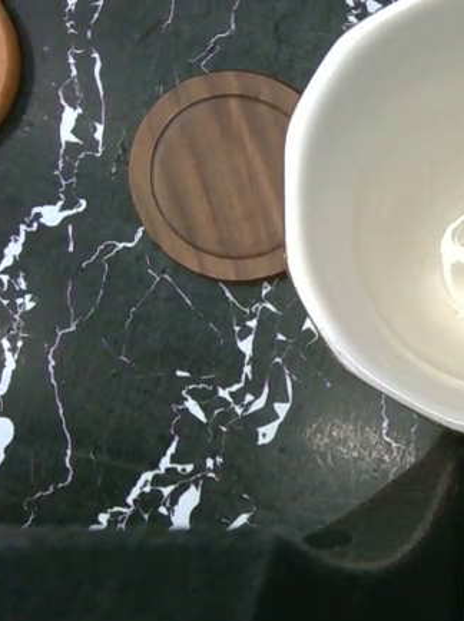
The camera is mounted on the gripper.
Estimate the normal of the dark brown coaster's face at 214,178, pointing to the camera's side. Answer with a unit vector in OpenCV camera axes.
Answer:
x=-0.38, y=0.00, z=-0.93
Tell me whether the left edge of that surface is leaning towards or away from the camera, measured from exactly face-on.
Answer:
away
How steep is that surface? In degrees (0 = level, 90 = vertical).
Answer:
1°
